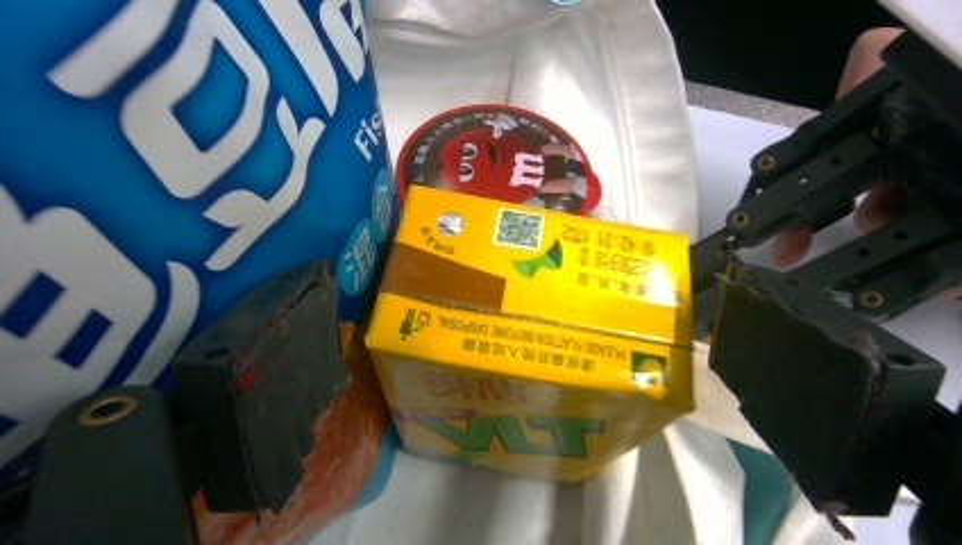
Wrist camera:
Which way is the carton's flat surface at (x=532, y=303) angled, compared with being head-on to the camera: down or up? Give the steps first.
Normal (right, down, forward): x=0.05, y=-0.47, z=-0.88
Result: Up.
